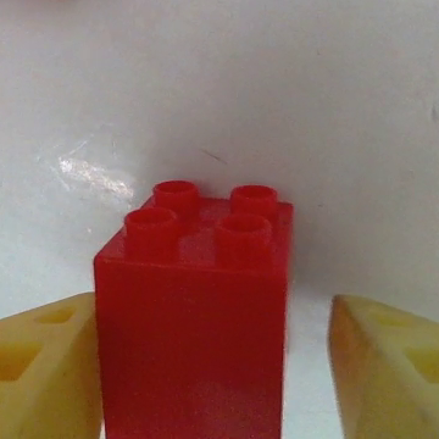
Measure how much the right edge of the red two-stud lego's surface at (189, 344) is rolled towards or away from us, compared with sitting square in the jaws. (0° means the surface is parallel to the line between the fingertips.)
Towards us by 8°
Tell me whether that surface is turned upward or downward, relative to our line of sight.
Downward
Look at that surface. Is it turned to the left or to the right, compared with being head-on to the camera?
To the left
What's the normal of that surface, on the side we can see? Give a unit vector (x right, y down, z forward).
x=-0.14, y=0.40, z=-0.91
